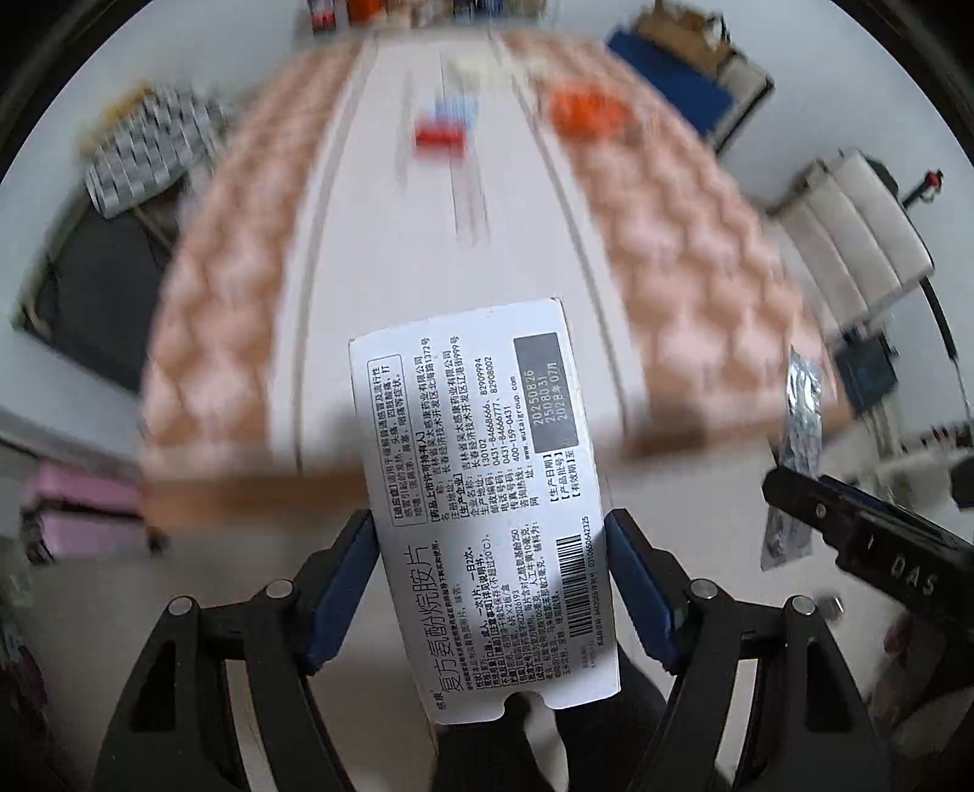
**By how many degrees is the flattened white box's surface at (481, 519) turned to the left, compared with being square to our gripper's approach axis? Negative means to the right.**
0

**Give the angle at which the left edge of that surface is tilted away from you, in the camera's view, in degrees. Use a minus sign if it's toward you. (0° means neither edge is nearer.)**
1

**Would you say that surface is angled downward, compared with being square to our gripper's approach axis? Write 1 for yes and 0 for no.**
0

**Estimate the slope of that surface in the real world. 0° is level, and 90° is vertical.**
11 degrees

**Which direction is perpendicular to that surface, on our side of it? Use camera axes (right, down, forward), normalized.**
[-0.01, -0.12, -0.99]

